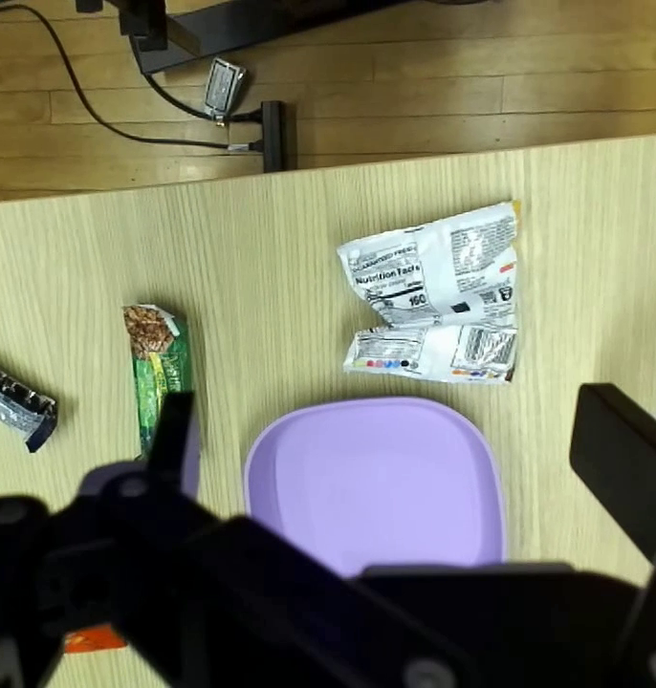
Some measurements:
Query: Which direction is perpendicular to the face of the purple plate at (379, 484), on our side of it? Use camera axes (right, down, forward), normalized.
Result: (-0.09, 0.24, -0.97)
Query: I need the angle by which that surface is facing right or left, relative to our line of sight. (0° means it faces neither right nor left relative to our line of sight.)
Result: Left by 1°.
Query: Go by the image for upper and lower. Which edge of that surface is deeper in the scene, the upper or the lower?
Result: The lower edge.
